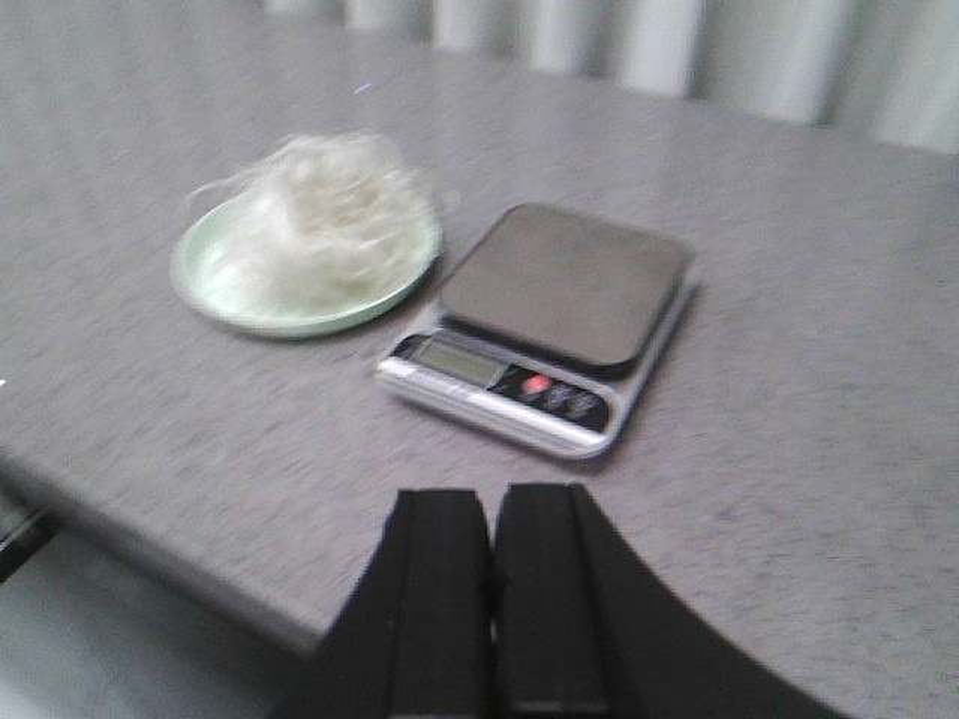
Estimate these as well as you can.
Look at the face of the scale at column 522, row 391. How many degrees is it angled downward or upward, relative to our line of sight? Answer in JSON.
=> {"direction": "up", "degrees": 38}
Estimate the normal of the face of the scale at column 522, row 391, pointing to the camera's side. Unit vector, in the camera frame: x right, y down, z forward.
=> (-0.04, -0.66, -0.75)
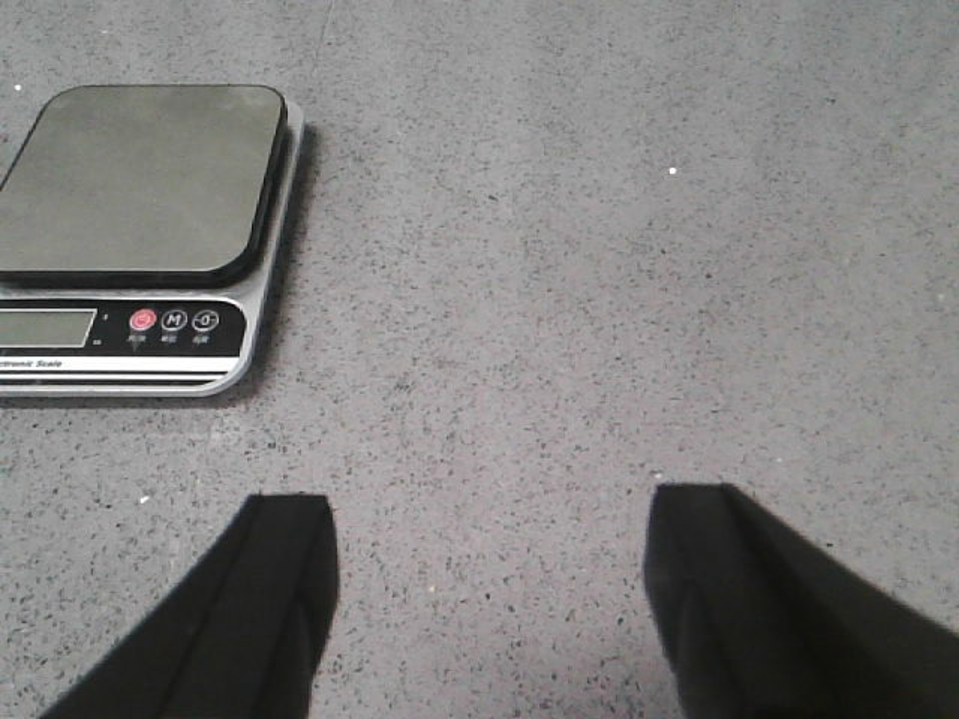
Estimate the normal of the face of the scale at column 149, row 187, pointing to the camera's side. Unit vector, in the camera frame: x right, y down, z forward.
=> (-0.01, -0.55, -0.83)
